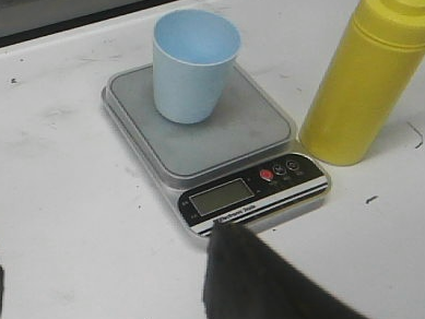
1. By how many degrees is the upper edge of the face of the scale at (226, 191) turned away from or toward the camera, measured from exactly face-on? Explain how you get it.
Normal (right, down, forward): (0.25, -0.57, -0.79)
Result: Away from the camera by 33 degrees.
